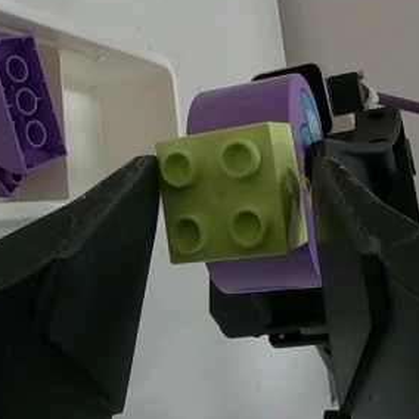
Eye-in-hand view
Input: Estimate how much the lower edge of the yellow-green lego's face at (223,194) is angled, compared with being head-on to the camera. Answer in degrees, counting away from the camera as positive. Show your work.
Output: Normal (right, down, forward): [-0.34, 0.14, -0.93]
Result: 7
